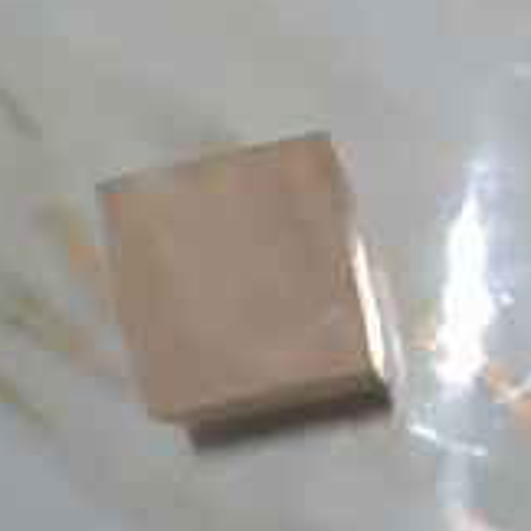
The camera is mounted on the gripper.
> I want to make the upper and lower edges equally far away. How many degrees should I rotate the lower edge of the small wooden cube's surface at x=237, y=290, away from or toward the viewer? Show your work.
Normal (right, down, forward): (-0.14, -0.14, -0.98)
Result: Turn it away from the viewer by 7°
